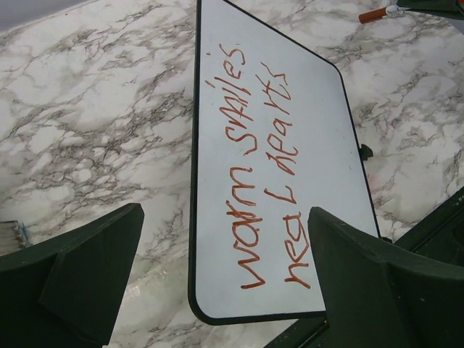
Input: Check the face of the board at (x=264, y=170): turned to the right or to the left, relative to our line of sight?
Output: Right
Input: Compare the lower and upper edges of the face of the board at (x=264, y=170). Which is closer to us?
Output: Lower
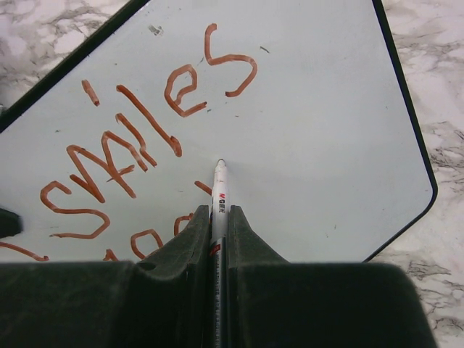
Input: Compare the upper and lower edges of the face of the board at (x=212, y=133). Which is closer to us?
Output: Upper
